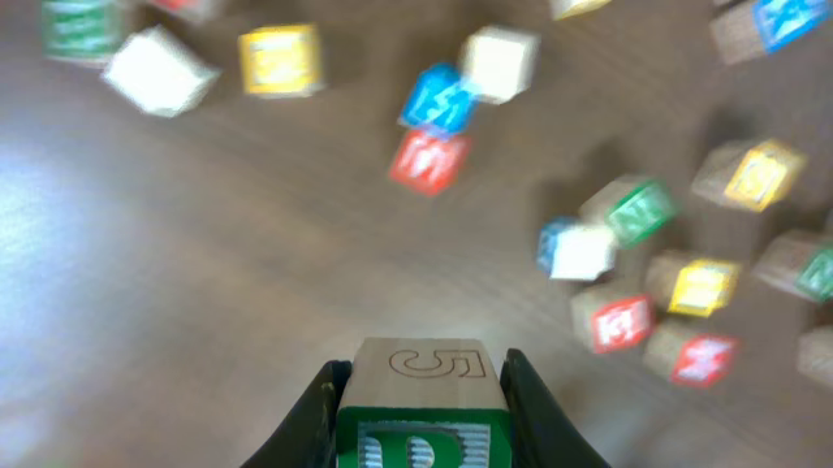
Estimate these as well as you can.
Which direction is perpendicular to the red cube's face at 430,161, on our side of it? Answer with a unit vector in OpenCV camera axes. (0.03, 0.18, -0.98)
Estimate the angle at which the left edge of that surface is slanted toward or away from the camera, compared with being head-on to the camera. Toward by 3°.
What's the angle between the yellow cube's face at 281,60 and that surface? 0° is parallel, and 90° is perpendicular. 2°.
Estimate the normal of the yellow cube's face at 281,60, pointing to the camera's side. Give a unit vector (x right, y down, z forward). (0.05, 0.20, -0.98)
